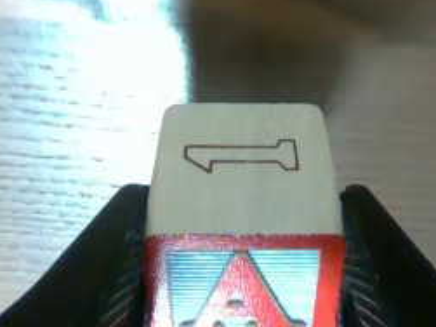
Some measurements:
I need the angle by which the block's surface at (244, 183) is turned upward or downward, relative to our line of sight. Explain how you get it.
Normal (right, down, forward): [-0.03, -0.72, -0.70]
Result: Up by 44°
